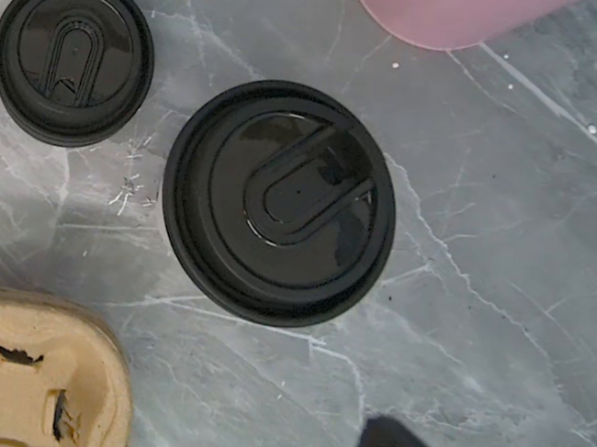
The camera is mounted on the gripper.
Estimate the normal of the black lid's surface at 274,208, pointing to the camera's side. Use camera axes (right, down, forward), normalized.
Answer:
x=0.33, y=-0.04, z=-0.94
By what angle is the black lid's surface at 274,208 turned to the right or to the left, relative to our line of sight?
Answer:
17 degrees to the right.
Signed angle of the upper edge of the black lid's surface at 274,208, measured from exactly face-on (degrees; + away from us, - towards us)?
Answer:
4
